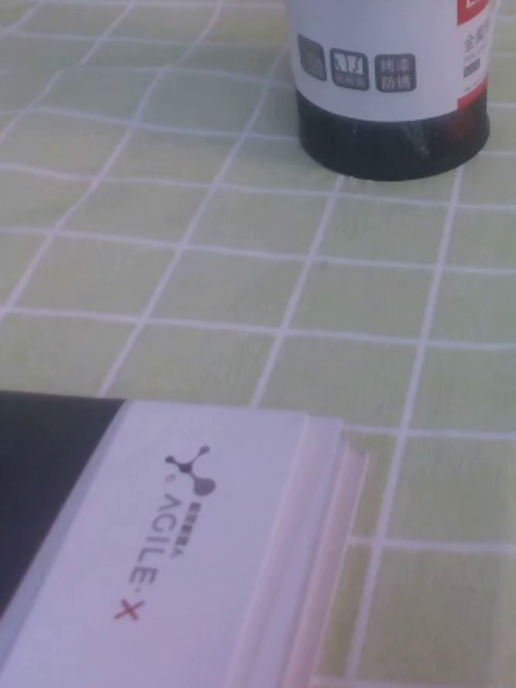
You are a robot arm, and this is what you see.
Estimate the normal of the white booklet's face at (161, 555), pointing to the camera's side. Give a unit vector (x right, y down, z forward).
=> (-0.15, -0.72, -0.67)
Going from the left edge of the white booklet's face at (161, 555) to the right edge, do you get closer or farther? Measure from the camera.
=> closer
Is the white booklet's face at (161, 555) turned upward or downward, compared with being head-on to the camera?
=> upward
